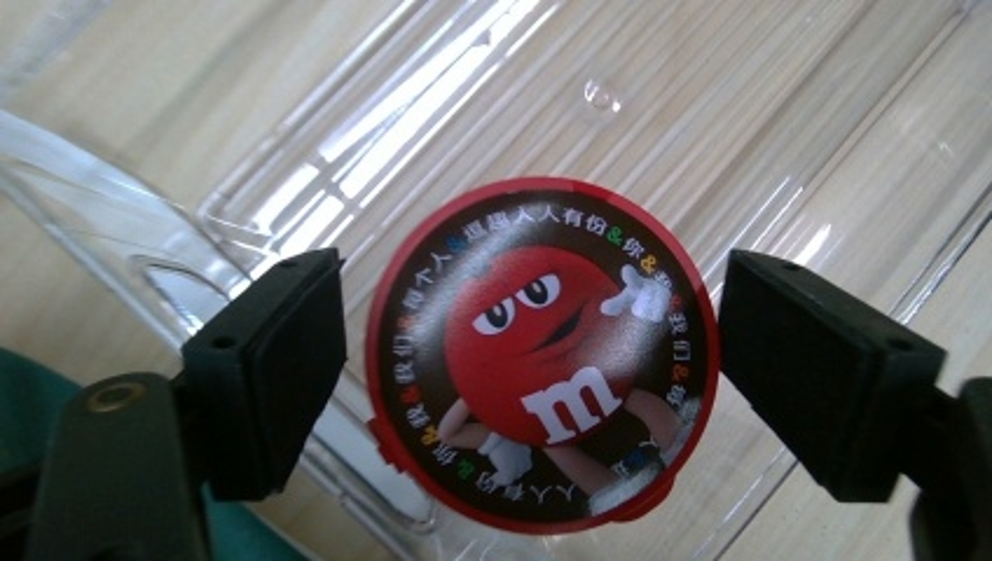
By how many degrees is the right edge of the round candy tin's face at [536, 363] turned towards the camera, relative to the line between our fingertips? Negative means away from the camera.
0

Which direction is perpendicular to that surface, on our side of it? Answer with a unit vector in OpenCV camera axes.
[0.00, -0.07, -1.00]

